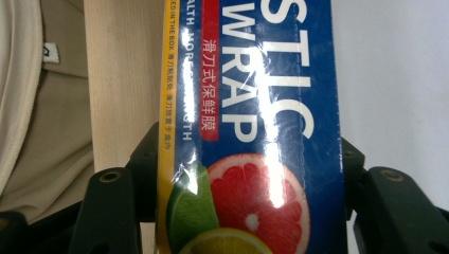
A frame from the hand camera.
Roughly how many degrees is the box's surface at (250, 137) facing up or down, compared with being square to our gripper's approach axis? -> Up by 26 degrees.
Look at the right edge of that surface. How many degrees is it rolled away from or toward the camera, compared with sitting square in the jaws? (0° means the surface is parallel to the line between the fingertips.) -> Away from the camera by 1 degree.
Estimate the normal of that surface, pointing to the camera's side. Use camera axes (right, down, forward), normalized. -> x=0.02, y=-0.15, z=-0.99
